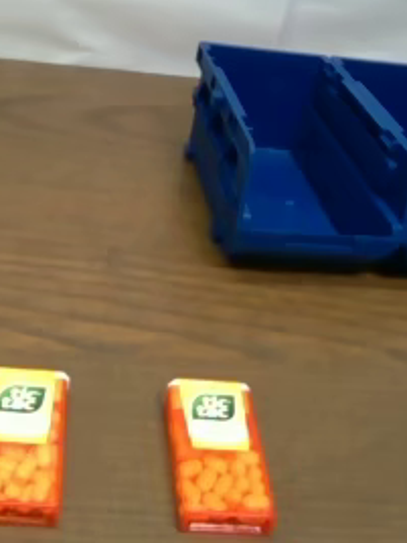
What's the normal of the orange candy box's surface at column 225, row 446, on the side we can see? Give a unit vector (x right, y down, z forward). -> [0.17, -0.72, -0.67]
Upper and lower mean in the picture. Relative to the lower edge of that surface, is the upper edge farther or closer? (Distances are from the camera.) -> Farther
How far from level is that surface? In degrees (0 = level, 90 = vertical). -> 4°
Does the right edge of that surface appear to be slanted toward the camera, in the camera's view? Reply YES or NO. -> NO
